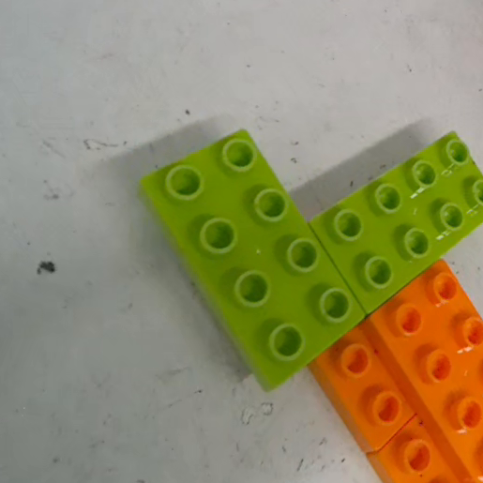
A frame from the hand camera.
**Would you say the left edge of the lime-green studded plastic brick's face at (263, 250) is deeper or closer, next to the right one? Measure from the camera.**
Closer.

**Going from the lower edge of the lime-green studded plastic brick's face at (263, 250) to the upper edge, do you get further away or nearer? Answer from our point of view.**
Further away.

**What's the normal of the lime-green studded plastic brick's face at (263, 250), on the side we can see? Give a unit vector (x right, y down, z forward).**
x=0.19, y=-0.26, z=-0.95

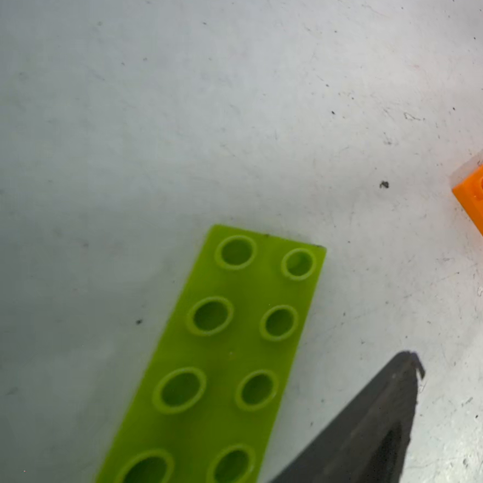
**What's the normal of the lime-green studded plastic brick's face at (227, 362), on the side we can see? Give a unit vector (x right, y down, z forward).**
x=0.08, y=-0.19, z=-0.98

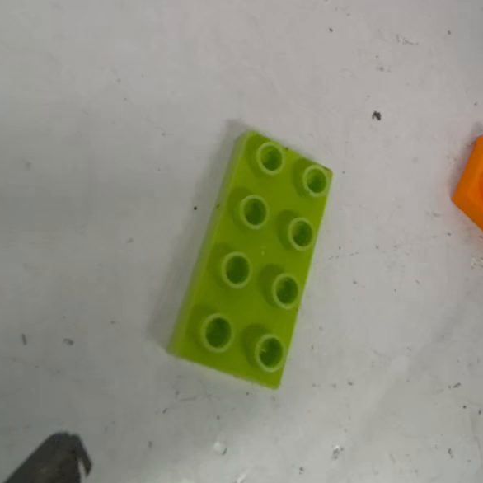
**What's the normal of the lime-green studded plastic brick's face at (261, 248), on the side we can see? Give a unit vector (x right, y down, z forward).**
x=0.40, y=-0.10, z=-0.91

